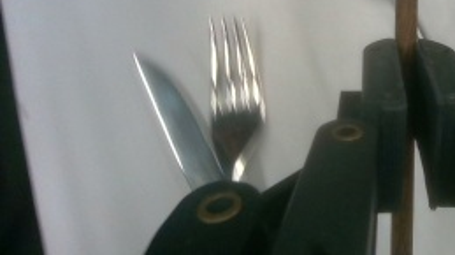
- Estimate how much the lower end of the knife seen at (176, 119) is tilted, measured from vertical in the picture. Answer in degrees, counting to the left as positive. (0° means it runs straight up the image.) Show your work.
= Ends: lower (210, 185); upper (141, 52)
Result: -27
